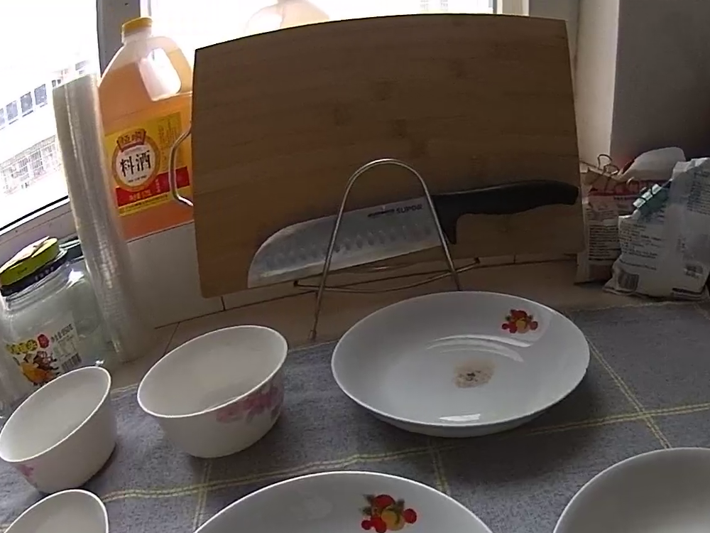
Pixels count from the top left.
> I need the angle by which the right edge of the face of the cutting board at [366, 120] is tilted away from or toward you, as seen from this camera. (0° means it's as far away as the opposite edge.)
0 degrees
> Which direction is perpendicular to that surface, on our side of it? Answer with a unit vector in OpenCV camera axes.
[-0.03, 0.00, -1.00]
